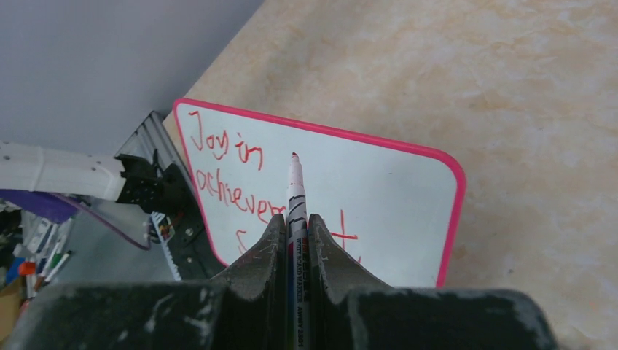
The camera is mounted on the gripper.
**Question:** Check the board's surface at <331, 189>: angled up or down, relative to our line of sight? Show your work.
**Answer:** Normal (right, down, forward): (-0.59, 0.44, -0.68)
Result: Down.

